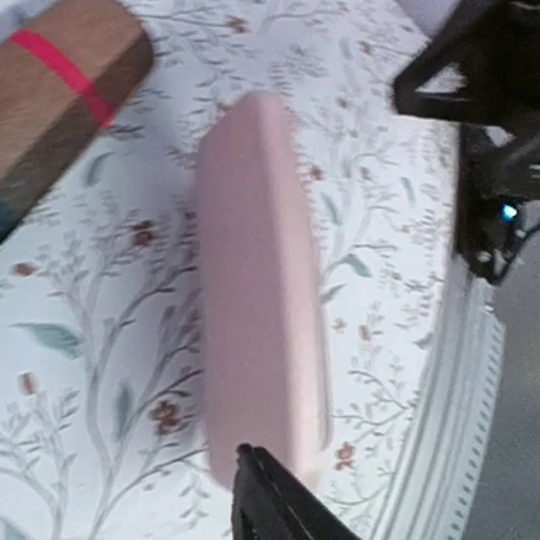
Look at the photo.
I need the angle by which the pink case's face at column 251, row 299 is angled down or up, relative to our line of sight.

0°

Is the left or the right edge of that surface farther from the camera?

The left edge

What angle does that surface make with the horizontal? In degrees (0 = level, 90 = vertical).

89°

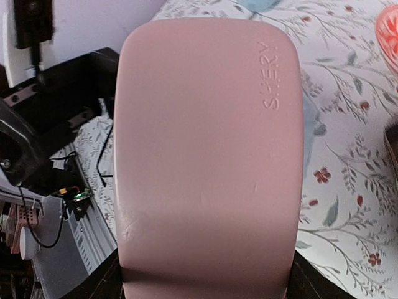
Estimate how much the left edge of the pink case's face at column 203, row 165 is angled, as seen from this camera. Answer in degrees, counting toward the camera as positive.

-1

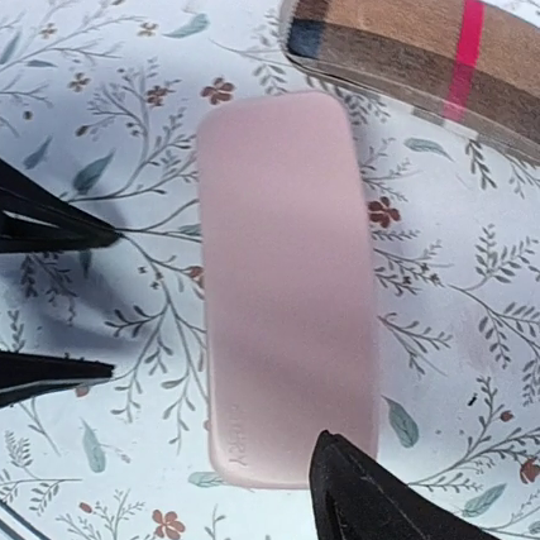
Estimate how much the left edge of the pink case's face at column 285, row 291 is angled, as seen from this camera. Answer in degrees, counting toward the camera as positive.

-7

